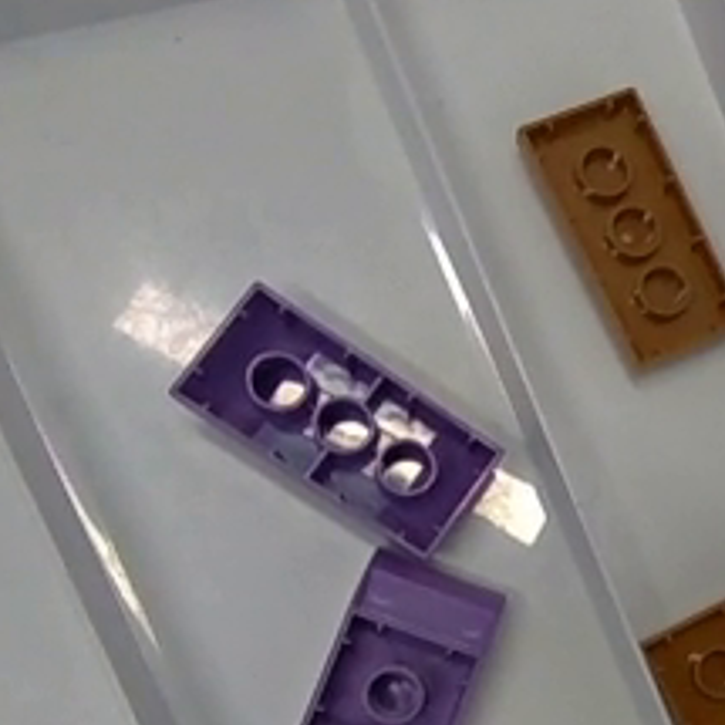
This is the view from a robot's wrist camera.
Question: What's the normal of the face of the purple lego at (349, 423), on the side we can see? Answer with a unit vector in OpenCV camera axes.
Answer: x=-0.05, y=-0.16, z=-0.99

